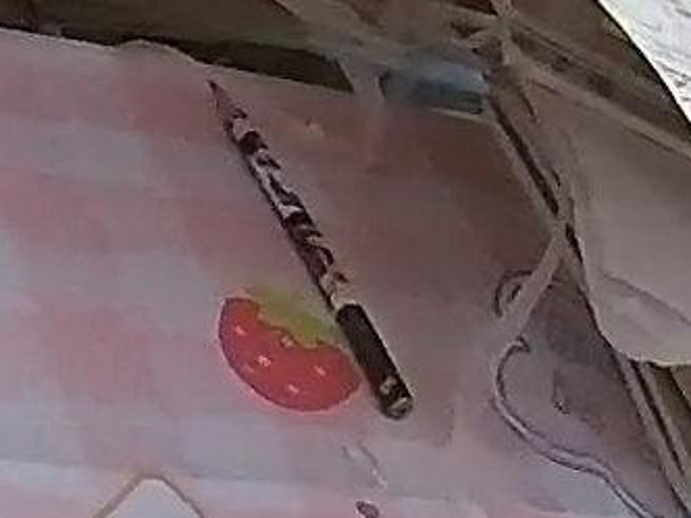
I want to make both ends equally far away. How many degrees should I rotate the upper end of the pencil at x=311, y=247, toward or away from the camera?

turn it toward the camera by 40°

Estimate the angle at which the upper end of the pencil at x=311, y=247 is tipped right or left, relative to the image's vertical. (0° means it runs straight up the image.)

left by 30°

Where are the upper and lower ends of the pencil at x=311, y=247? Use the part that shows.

x=210, y=83 and x=403, y=416

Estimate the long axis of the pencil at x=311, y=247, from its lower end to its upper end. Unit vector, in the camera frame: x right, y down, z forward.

[-0.41, -0.67, 0.62]

